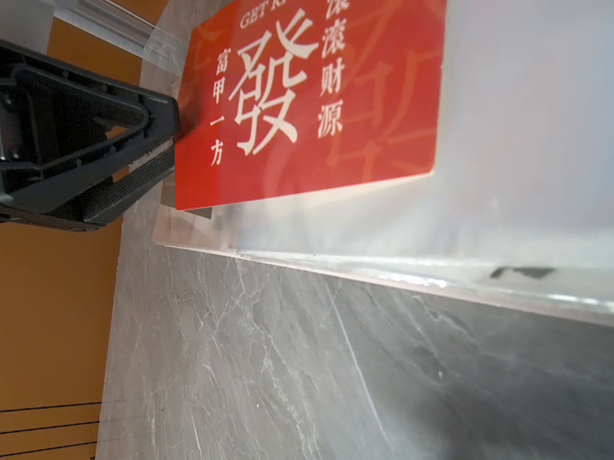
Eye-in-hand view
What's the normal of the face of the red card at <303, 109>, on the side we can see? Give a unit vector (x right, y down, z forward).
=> (-0.65, -0.22, -0.72)
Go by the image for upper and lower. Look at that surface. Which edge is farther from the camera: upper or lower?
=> Upper.
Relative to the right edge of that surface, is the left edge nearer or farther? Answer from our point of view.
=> Farther.
